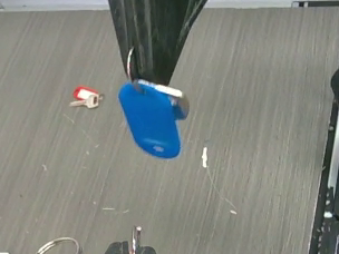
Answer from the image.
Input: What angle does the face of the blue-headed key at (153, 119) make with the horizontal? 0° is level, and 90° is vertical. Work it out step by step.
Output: Normal (right, down, forward): [-0.24, 0.62, -0.75]
Up: [-0.22, -0.56, -0.80]
Result: 72 deg
